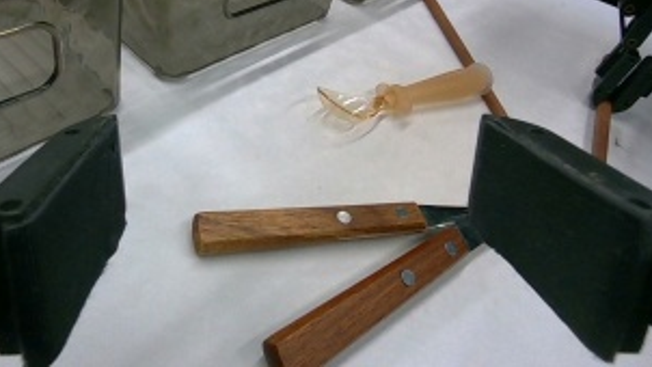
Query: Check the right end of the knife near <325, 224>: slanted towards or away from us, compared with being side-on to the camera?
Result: Away from us
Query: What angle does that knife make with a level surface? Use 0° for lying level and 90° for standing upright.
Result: 2 degrees
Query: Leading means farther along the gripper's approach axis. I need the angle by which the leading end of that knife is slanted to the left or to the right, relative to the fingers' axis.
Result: 75 degrees to the right
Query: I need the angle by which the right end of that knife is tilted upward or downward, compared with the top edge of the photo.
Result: 4 degrees upward
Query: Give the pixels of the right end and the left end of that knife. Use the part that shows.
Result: <466, 213> and <192, 235>
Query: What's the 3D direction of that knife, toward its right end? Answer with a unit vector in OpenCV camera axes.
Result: [0.92, -0.06, 0.38]
